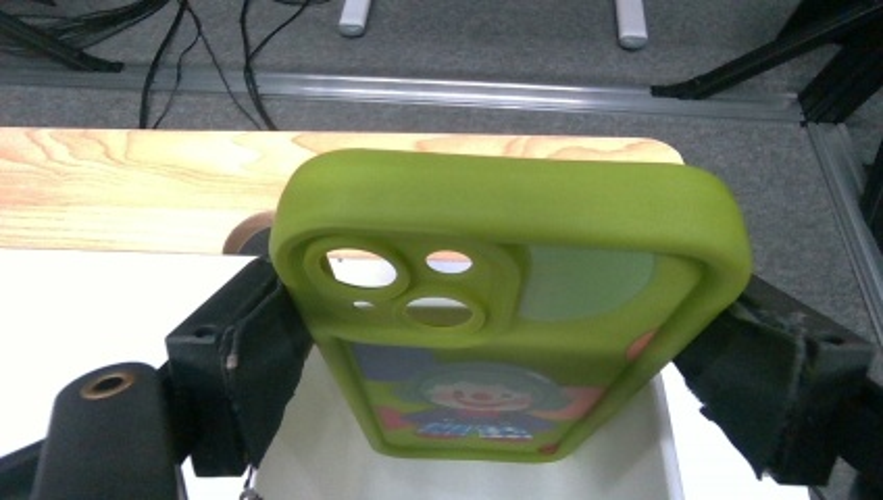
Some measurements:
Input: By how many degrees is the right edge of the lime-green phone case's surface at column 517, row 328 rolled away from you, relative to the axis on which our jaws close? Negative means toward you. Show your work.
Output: Normal (right, down, forward): x=-0.07, y=0.79, z=-0.61
Line between the fingertips: x=1.00, y=0.01, z=0.01
Result: -4
